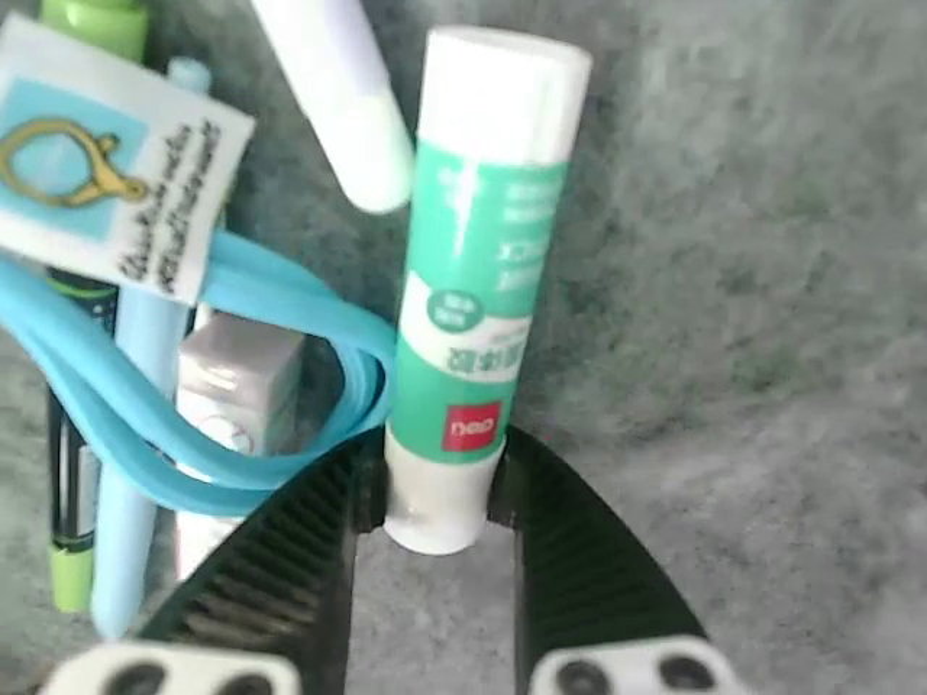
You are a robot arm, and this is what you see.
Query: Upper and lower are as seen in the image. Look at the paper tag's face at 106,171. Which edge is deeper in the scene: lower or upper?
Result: The upper edge
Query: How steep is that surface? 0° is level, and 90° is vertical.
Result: 51°
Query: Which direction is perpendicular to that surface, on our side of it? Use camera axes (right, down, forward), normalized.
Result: [0.47, -0.11, -0.88]
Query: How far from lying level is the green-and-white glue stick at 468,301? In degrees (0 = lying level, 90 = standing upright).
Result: 0°
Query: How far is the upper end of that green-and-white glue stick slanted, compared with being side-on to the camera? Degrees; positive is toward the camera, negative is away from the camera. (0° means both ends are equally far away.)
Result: 33
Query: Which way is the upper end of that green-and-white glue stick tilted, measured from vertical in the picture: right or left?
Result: Right
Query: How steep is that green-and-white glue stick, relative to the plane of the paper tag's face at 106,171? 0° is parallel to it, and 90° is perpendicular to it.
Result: 39°
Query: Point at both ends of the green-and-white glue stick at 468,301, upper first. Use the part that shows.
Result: 512,32 and 426,554
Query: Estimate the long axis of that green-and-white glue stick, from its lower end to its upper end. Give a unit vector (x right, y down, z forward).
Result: [0.14, -0.83, -0.54]
